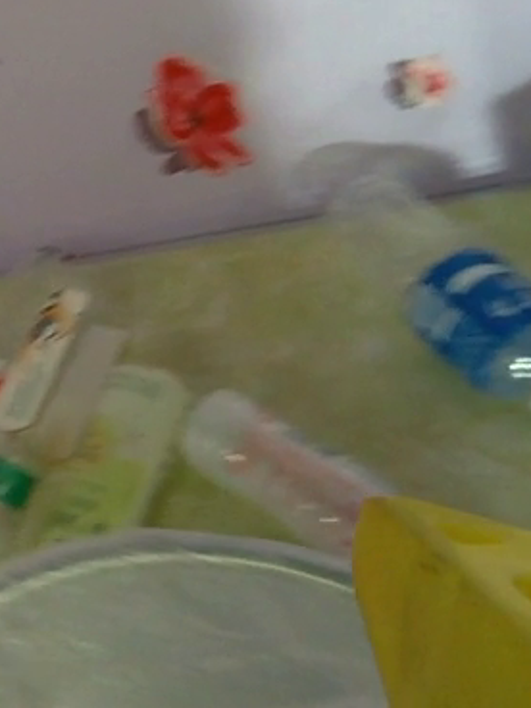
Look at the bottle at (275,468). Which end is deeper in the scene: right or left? Left
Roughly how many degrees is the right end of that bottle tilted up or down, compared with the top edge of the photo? 37° down
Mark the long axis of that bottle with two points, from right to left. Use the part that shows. (362,535) and (196,407)
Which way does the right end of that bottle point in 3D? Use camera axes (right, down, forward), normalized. (0.76, 0.49, -0.43)
